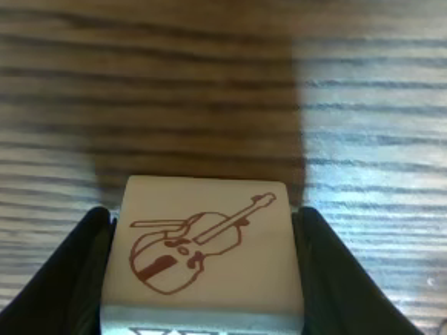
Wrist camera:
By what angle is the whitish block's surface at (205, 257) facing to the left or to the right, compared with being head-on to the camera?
right by 1 degree

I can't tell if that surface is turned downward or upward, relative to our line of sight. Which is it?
up

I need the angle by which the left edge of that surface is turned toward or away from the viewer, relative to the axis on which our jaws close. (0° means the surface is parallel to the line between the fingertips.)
0 degrees

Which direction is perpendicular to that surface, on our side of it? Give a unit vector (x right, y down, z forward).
[0.04, -0.73, -0.69]

